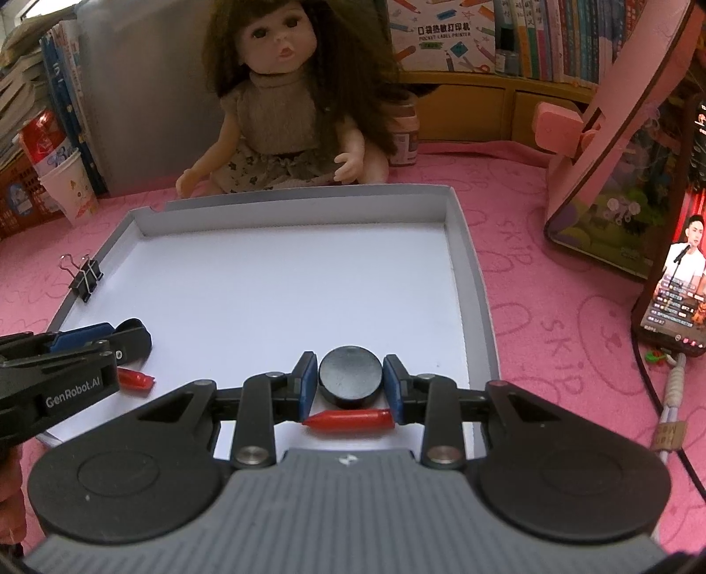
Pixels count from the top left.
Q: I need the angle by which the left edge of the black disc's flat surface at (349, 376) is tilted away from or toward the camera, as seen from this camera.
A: 7° away
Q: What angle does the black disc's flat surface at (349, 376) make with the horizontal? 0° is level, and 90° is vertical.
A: 1°
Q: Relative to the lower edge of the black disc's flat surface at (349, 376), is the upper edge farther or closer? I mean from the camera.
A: Farther
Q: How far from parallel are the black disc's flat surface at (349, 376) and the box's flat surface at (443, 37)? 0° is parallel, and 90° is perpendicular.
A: 86°
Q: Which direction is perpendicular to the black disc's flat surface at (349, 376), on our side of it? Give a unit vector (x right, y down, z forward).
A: [-0.10, -0.65, -0.75]
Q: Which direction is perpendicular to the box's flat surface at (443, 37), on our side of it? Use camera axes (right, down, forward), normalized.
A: [-0.03, 0.71, -0.71]
